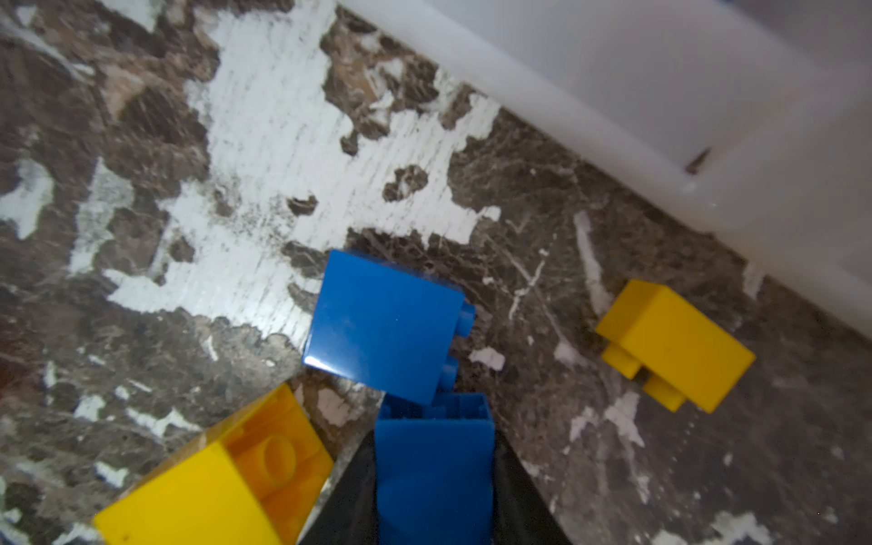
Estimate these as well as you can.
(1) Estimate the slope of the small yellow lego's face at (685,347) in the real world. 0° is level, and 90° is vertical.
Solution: 1°
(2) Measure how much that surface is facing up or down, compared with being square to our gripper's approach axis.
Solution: up by 21°
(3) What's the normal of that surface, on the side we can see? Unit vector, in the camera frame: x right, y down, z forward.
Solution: x=-0.03, y=0.10, z=-0.99
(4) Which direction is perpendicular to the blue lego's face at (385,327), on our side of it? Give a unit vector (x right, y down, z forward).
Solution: x=-0.03, y=0.09, z=-1.00
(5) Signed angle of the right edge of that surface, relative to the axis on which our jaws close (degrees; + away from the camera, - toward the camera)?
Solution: -3
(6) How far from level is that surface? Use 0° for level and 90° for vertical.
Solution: 1°
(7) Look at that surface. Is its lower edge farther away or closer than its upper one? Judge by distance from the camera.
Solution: farther away
